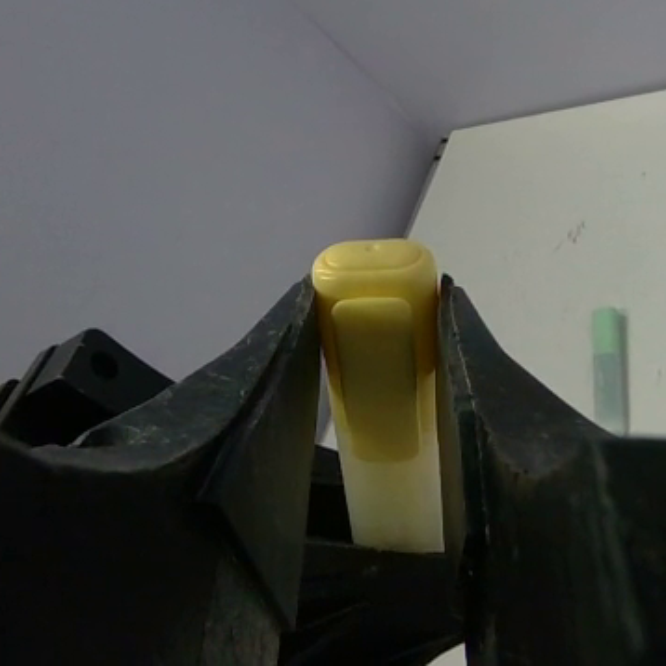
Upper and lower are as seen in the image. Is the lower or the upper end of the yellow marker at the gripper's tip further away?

lower

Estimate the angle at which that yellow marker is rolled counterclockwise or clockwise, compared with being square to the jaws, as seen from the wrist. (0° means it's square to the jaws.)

CCW by 1°

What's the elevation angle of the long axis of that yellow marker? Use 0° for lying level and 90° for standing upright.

49°

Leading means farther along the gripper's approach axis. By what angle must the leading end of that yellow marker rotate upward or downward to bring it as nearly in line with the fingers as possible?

turn it down by 69°

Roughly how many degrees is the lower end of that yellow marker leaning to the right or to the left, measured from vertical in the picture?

right by 3°

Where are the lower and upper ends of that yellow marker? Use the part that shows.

(393, 554) and (376, 240)

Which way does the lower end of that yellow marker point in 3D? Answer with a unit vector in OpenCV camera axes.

x=0.08, y=0.78, z=0.62

